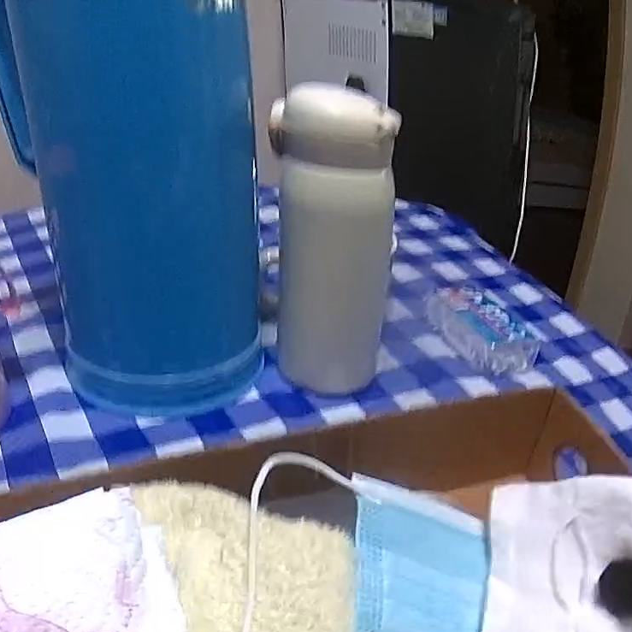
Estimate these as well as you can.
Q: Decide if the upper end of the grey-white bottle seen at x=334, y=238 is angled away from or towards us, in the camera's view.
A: Towards.
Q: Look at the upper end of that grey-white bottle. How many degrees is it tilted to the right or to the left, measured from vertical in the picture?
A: Right by 1 degree.
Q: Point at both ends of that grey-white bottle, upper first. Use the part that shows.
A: x=333, y=82 and x=325, y=395
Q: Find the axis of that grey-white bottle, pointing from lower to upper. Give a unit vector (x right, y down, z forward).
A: (0.06, -0.88, -0.47)
